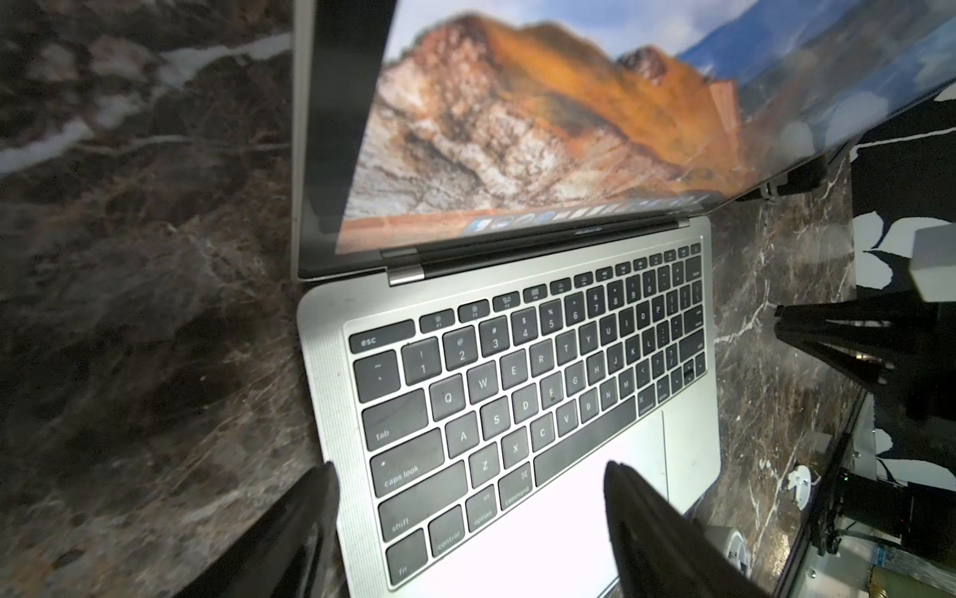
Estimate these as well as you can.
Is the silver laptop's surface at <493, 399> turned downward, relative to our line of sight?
yes
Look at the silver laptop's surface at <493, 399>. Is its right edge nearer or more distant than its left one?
more distant
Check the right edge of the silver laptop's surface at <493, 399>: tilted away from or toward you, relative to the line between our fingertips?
away from me
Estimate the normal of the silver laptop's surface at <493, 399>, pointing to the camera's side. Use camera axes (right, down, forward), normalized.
(0.55, 0.07, -0.83)
